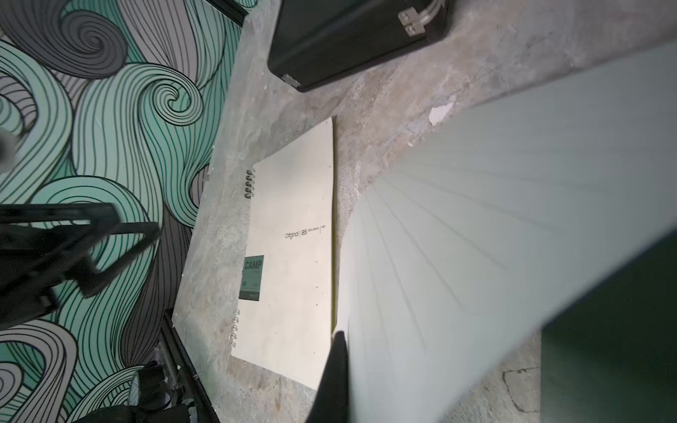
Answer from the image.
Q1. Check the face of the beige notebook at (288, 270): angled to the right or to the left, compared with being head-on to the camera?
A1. left

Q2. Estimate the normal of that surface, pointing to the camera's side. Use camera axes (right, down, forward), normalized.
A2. [-0.67, -0.19, -0.72]

